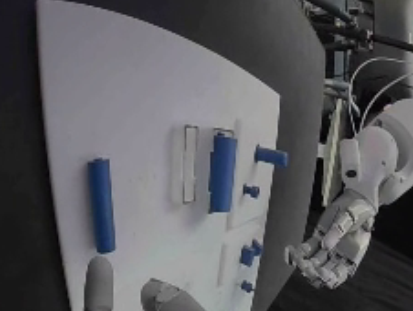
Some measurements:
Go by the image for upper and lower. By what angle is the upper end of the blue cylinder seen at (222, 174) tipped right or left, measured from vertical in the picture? 5 deg right.
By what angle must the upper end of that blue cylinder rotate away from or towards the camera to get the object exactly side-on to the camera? Turn it 9 deg away from the camera.
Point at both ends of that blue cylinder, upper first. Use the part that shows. (225, 135) and (218, 212)
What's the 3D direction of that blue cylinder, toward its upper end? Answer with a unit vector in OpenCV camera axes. (0.08, -0.99, -0.11)
